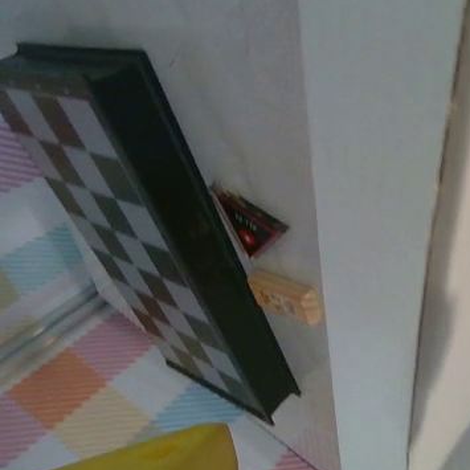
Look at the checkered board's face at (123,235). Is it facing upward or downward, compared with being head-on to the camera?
down
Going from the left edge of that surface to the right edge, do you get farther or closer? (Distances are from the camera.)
closer
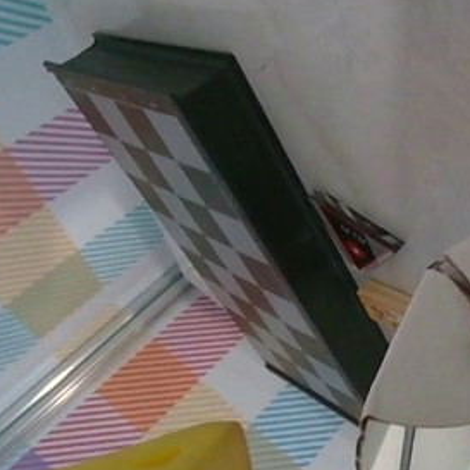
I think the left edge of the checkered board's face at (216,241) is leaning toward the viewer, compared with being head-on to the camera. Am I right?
no
